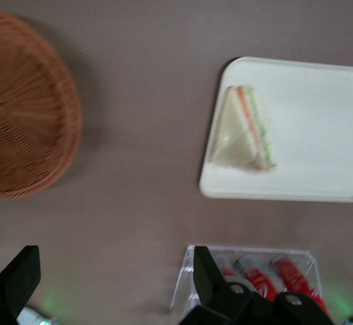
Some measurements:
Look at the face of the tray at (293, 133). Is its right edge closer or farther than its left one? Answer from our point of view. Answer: Farther.
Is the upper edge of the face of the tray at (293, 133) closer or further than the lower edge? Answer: Closer.
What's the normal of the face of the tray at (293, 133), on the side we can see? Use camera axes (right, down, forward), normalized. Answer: x=0.20, y=0.43, z=-0.88
